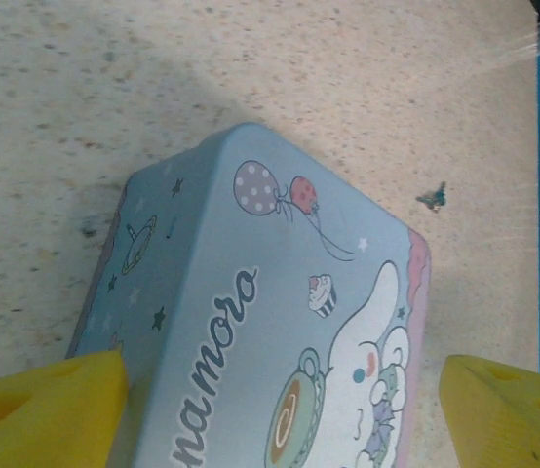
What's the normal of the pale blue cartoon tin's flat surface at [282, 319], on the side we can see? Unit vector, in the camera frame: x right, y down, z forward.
(0.65, -0.05, -0.76)
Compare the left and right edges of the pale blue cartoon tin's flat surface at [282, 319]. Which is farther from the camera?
the right edge
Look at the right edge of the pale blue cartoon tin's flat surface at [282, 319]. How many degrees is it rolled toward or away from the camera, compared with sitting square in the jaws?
43° away from the camera
